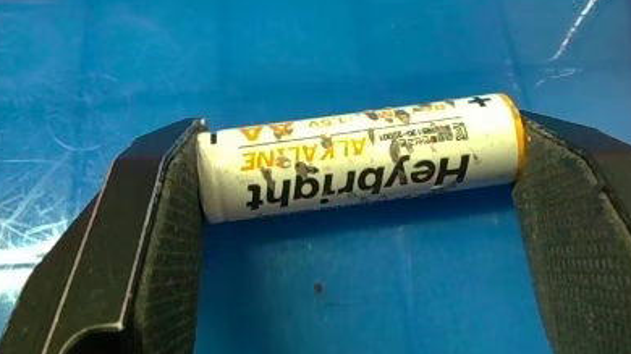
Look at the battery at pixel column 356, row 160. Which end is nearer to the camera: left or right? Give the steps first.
Ends: right column 523, row 131; left column 198, row 186
Axis, left to right (right, down, forward): (0.98, -0.17, 0.11)
Result: left
